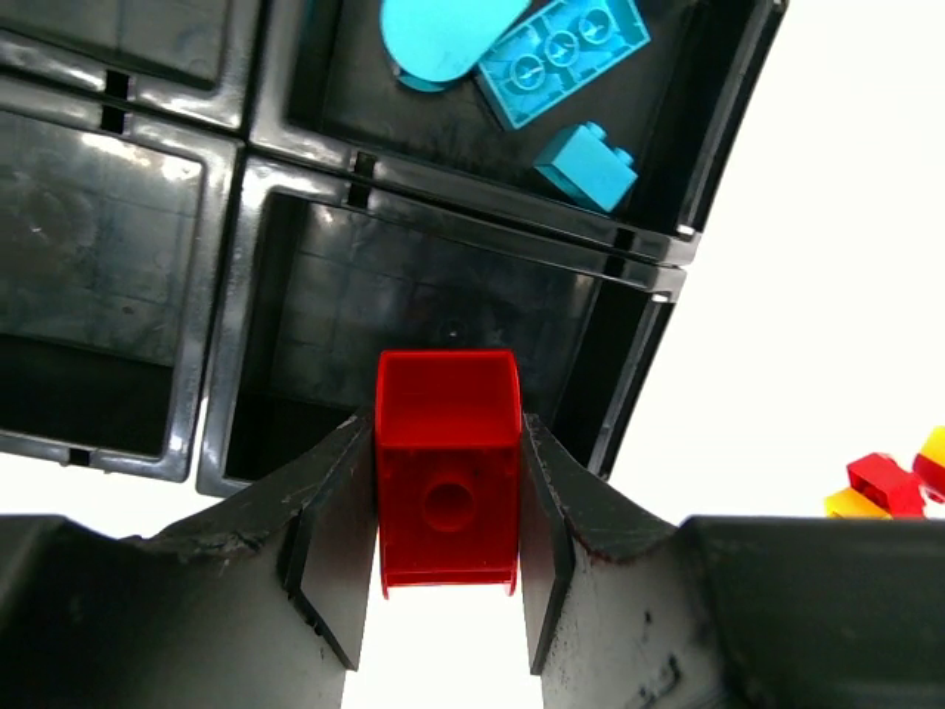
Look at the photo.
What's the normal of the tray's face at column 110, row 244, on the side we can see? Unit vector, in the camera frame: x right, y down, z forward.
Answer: [0.13, 0.31, -0.94]
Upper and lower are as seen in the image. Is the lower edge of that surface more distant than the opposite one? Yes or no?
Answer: yes
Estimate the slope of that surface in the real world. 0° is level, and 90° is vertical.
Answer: 1 degree
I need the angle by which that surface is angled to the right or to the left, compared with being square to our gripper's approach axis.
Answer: right by 9 degrees
